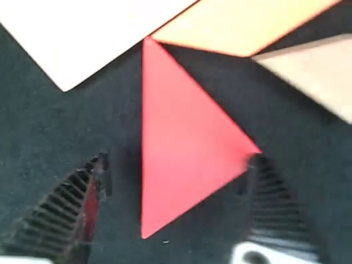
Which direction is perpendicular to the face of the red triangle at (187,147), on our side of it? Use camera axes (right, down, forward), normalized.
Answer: (0.14, 0.47, -0.87)
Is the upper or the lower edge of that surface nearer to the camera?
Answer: the upper edge
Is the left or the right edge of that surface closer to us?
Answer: the left edge
